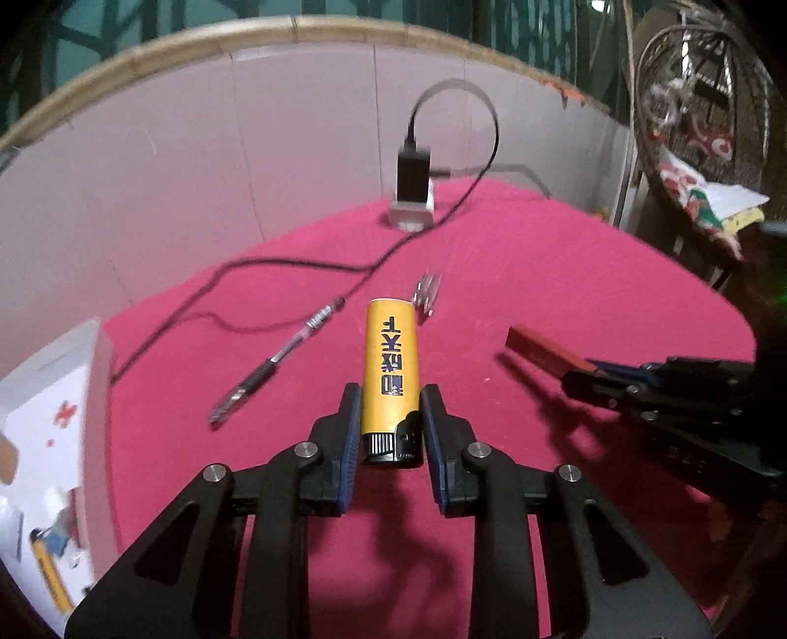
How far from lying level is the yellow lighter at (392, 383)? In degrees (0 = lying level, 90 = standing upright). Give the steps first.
Ends: upper (390, 298); lower (393, 467)
Axis, lower to upper (right, down, forward): [-0.02, -0.79, 0.61]
Up: [-0.02, -0.73, -0.68]
Result: 9 deg
